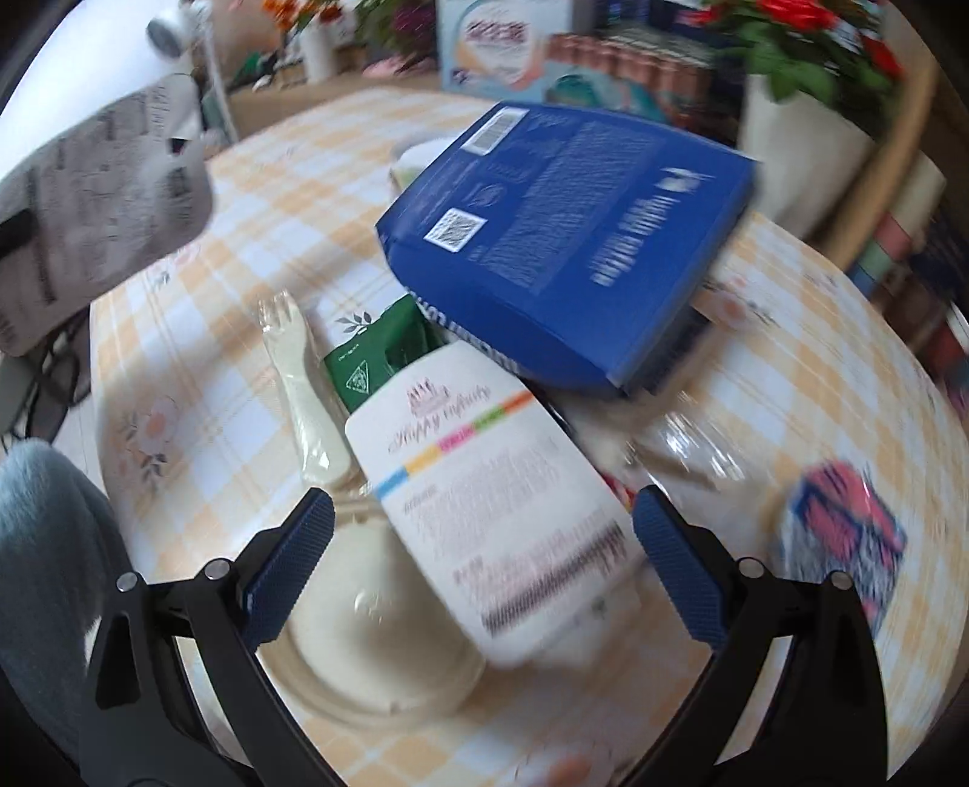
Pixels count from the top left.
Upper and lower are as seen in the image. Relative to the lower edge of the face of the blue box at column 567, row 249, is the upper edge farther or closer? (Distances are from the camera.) farther
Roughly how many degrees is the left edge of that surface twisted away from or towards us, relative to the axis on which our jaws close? away from us by 26 deg
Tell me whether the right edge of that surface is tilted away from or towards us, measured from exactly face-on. towards us
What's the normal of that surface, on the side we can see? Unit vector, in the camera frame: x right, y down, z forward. [-0.44, -0.29, -0.85]
